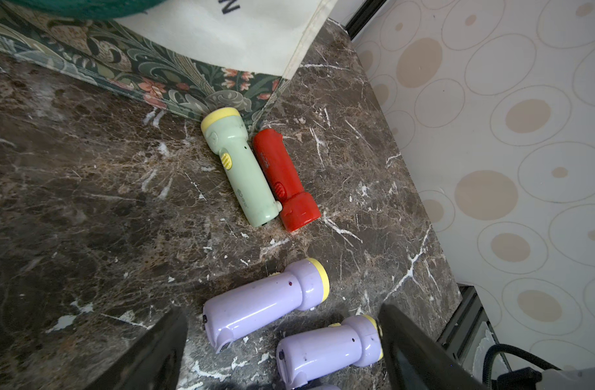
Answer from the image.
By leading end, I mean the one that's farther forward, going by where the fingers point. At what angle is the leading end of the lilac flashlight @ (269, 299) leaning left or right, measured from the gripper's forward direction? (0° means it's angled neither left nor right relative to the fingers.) 57° right
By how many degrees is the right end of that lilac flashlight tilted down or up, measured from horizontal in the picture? 24° up
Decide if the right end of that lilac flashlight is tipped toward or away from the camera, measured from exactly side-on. away
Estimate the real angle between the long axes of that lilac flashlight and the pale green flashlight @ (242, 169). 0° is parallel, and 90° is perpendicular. 74°
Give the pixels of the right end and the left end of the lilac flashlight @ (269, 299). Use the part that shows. (326, 273) and (204, 328)
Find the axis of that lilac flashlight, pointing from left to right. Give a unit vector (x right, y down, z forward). x=0.79, y=-0.12, z=0.60
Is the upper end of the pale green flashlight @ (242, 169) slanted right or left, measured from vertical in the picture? left
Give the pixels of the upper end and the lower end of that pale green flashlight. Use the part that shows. (214, 111) and (267, 222)
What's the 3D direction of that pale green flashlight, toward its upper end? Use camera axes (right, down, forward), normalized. x=-0.45, y=-0.89, z=-0.05
